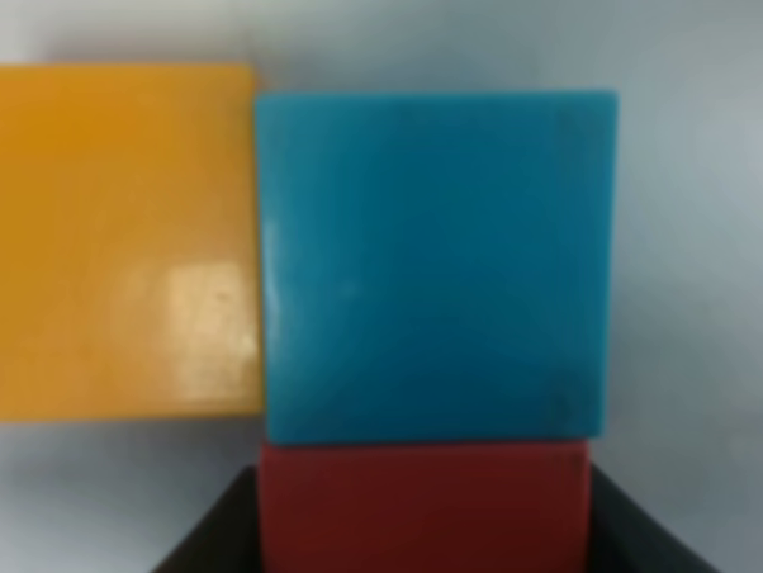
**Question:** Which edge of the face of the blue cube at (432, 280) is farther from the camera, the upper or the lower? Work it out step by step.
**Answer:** Normal (right, down, forward): [0.03, 0.16, -0.99]
Result: The lower edge.

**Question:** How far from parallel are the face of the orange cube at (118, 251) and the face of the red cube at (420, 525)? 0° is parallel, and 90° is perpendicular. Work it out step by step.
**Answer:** Normal (right, down, forward): [0.04, 0.13, -0.99]
Other normal: [0.03, 0.15, -0.99]
Result: 2°.

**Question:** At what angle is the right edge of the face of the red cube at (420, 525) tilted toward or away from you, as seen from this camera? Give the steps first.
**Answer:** Normal (right, down, forward): [0.03, 0.15, -0.99]
Result: Away from me by 5°.

